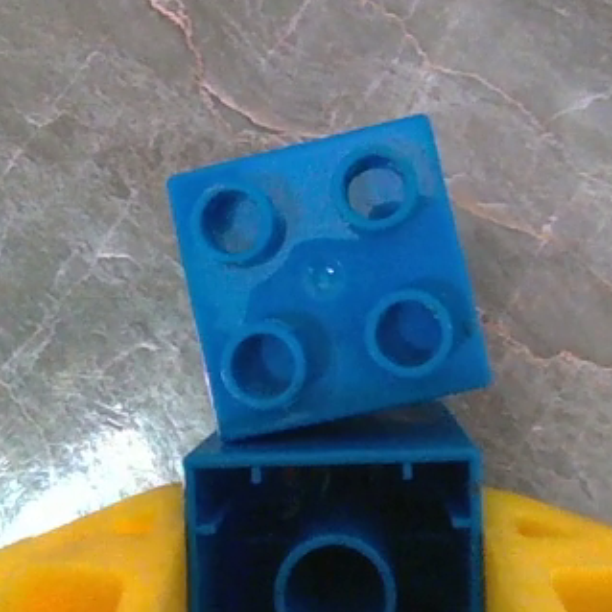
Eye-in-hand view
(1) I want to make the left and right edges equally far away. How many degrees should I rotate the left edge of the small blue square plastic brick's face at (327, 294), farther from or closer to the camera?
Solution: Turn it 6° closer to the camera.
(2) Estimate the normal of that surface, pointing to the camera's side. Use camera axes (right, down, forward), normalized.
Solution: x=-0.13, y=0.04, z=-0.99
